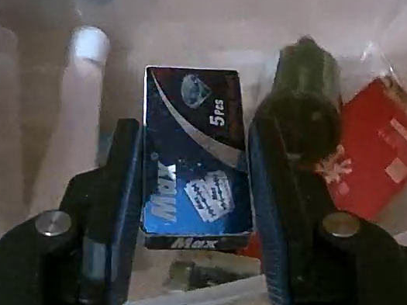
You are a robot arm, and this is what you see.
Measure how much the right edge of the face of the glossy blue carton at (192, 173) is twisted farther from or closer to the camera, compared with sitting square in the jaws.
8° farther
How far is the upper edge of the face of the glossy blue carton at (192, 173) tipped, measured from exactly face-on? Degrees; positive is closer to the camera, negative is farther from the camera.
-22
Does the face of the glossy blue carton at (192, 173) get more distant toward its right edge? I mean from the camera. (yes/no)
yes
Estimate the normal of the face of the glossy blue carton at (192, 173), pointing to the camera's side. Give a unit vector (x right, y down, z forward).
x=0.17, y=-0.41, z=-0.90
